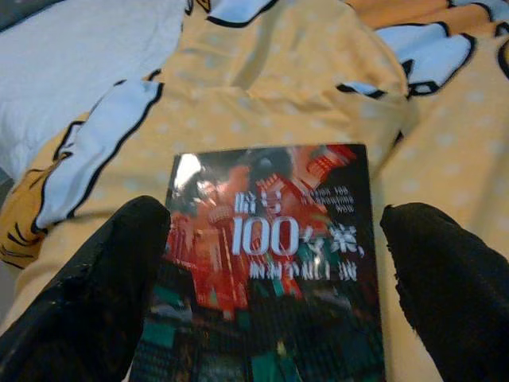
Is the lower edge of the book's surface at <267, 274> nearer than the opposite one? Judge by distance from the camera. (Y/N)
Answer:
Y
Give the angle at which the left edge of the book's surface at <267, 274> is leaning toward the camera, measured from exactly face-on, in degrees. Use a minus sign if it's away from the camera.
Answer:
-15
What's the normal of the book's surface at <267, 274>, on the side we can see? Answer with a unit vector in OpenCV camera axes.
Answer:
x=-0.29, y=-0.44, z=-0.85
